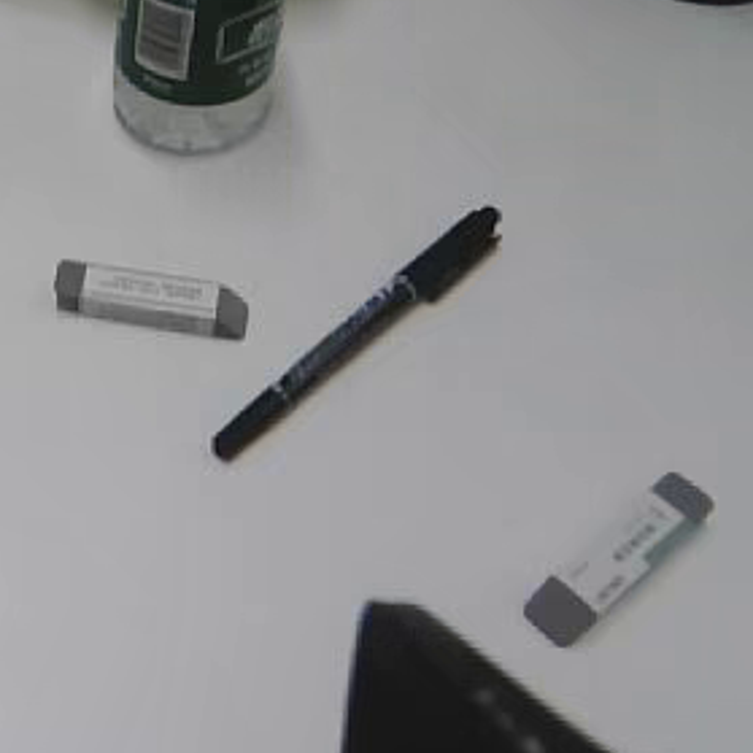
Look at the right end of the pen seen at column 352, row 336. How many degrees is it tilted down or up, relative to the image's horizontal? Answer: 40° up.
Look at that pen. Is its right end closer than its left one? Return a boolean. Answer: False
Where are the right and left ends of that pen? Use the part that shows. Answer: column 500, row 214 and column 214, row 451
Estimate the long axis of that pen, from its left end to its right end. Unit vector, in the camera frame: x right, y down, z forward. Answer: (0.62, -0.56, 0.54)
